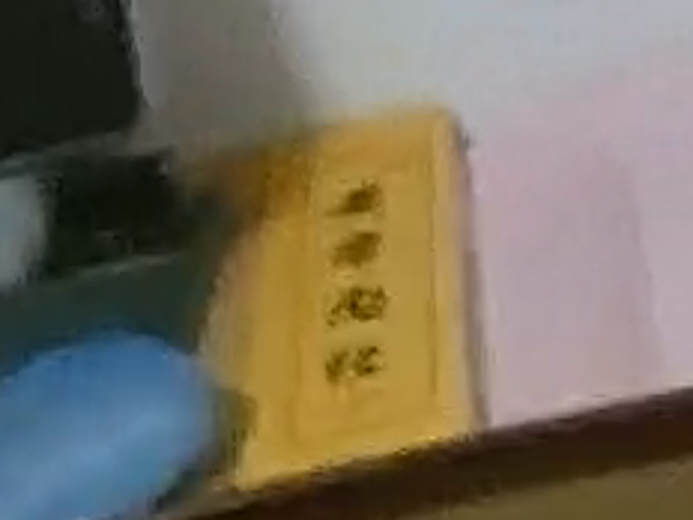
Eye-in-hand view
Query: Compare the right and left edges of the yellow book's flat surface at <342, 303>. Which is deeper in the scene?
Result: The left edge
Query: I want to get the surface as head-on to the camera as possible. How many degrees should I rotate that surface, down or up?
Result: Turn it down by 60°
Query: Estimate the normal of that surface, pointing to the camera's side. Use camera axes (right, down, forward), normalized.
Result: [-0.27, -0.84, -0.46]
